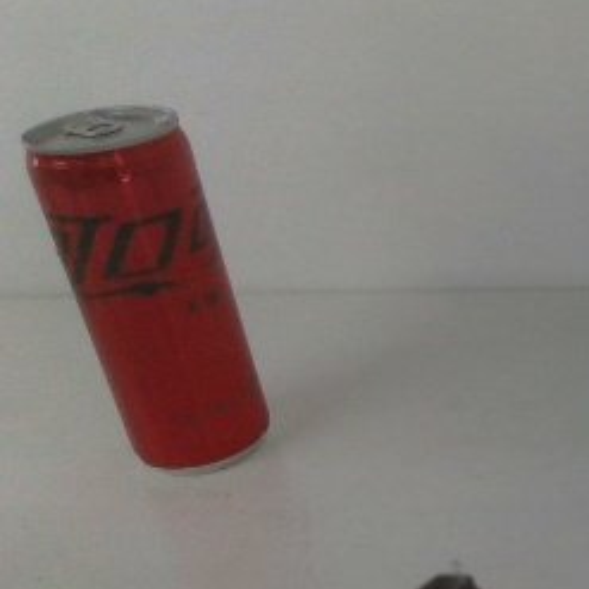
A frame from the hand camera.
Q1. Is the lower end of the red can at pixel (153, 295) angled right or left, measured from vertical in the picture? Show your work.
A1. Ends: lower (208, 470); upper (94, 110)
Result: Right

